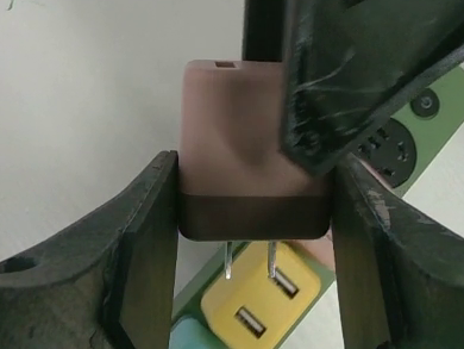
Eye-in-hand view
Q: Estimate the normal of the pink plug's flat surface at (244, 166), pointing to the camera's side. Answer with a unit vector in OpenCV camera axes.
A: x=0.04, y=0.32, z=-0.95
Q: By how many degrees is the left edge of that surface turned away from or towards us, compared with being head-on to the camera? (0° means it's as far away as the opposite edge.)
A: 4 degrees towards us.
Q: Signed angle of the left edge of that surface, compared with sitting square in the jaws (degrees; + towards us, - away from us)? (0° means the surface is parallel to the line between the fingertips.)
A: 5
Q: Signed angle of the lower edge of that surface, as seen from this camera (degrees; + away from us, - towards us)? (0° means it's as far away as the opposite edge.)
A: 18
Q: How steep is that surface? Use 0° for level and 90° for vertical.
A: 21 degrees.
